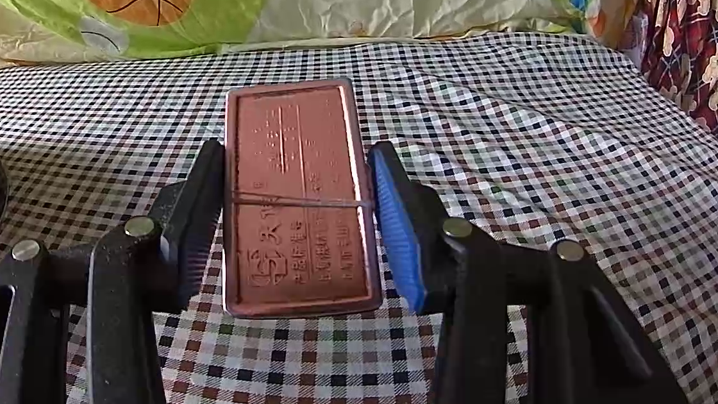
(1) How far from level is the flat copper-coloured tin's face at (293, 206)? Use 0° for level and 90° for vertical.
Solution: 29 degrees.
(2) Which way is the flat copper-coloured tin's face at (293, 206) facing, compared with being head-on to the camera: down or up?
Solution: Up.
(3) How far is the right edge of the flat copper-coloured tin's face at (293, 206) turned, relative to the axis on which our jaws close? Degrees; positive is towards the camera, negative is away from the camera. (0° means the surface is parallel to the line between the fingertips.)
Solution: 4
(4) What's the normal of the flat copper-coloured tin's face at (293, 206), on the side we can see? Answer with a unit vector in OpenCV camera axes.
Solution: x=0.07, y=-0.30, z=-0.95
